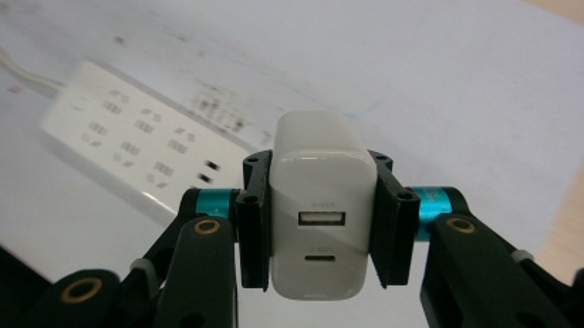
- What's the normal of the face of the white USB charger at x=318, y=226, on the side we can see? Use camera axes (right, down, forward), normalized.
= (0.05, 0.33, -0.94)
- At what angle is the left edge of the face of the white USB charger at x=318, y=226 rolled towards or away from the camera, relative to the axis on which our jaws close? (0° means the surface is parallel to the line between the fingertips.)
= Towards the camera by 1 deg.
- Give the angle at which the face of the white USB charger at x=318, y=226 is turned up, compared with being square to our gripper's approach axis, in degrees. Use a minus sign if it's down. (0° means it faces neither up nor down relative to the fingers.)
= 0
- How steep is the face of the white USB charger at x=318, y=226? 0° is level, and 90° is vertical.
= 28 deg.
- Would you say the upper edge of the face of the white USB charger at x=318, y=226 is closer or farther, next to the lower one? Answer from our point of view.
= Closer.
